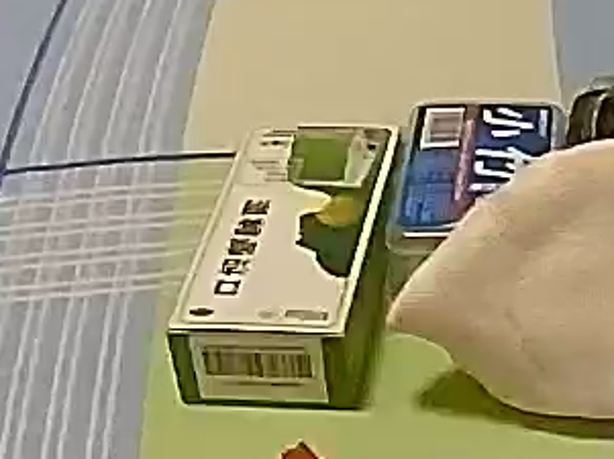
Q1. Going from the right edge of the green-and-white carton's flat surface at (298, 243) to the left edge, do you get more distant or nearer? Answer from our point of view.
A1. More distant.

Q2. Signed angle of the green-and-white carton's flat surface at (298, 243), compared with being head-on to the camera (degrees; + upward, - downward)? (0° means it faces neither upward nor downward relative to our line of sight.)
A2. 52

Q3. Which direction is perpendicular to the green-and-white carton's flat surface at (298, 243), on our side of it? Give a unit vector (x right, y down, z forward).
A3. [-0.10, -0.79, -0.60]

